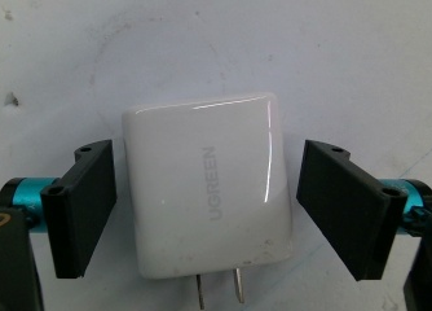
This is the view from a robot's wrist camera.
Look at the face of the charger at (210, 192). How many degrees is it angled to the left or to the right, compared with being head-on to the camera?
8 degrees right
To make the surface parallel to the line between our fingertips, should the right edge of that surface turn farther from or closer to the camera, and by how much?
turn it 2 degrees closer to the camera
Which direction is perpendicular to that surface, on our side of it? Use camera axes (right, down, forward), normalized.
x=0.15, y=-0.02, z=-0.99
